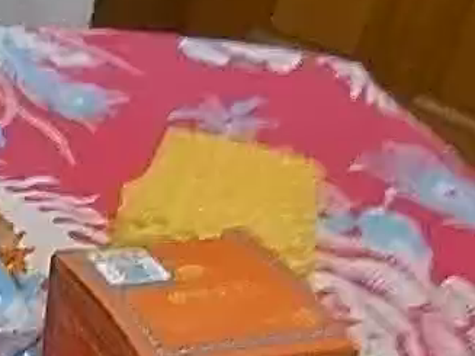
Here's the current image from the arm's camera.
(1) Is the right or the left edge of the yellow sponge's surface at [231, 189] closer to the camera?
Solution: Left
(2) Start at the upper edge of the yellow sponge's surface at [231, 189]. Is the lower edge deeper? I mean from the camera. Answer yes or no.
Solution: No
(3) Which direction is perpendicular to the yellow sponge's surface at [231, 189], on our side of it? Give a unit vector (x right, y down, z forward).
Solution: (0.24, -0.84, -0.48)
